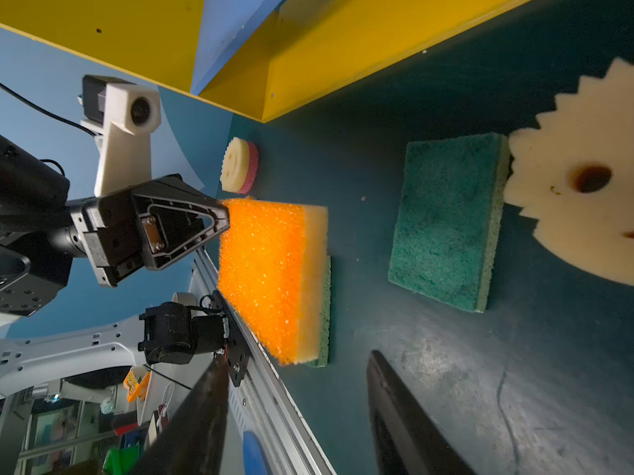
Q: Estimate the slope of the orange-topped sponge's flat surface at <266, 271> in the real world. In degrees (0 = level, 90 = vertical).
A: 5°
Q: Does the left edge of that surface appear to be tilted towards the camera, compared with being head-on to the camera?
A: no
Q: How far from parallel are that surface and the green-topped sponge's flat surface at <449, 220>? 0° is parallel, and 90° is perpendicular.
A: 5°
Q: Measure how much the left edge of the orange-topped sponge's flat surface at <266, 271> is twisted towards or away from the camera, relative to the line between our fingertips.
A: 59° away from the camera
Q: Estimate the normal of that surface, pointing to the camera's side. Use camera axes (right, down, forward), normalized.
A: (-0.80, 0.00, -0.60)
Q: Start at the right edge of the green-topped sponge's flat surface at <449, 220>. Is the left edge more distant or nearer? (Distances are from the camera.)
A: more distant
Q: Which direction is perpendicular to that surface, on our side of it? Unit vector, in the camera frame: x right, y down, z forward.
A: (-0.78, -0.09, -0.62)
